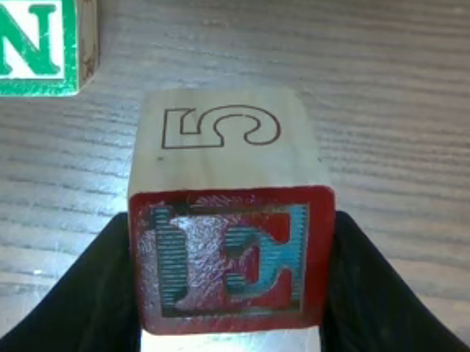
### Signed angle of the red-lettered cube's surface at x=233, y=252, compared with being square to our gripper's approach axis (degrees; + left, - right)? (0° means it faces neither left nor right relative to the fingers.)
-2

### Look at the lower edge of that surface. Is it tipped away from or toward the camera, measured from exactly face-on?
Away

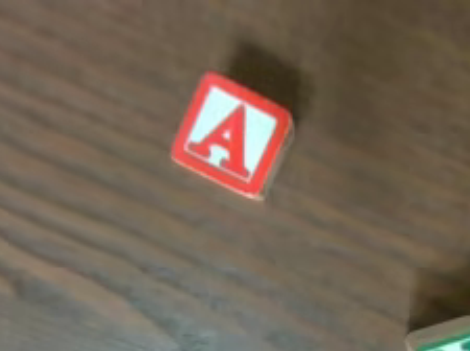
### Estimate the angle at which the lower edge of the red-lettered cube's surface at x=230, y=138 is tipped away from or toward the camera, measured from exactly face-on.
7° toward

